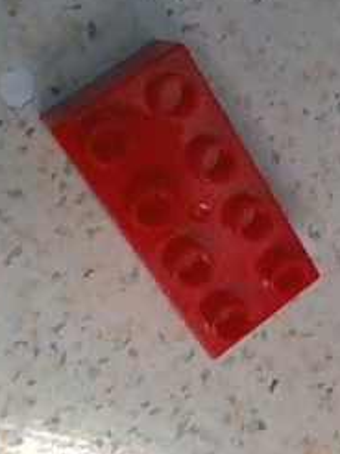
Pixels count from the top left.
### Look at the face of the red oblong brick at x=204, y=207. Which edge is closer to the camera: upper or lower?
the upper edge

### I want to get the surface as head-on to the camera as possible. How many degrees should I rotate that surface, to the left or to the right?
turn it to the left by 22 degrees

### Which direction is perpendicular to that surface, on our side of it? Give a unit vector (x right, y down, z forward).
(0.32, 0.26, -0.91)

